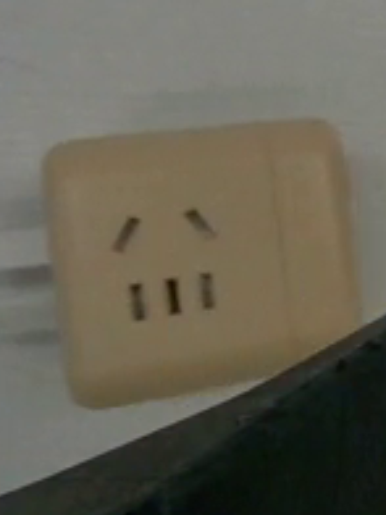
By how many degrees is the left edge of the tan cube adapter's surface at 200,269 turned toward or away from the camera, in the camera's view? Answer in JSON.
{"direction": "away", "degrees": 3}
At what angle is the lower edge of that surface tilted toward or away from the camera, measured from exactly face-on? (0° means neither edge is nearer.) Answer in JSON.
{"direction": "none", "degrees": 0}
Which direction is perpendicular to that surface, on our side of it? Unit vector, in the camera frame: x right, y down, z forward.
(-0.07, 0.00, -1.00)
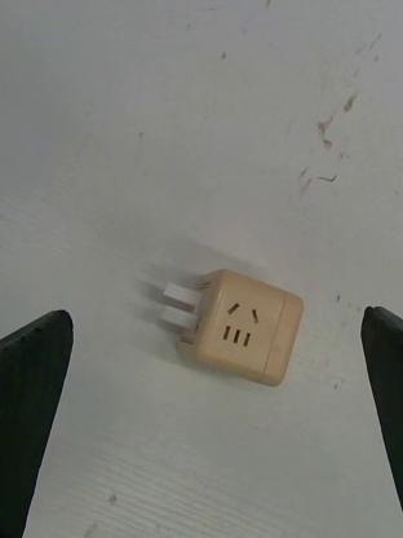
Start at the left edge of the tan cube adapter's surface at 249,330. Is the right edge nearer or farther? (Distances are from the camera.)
farther
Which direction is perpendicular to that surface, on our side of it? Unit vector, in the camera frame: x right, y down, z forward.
(0.21, -0.10, -0.97)
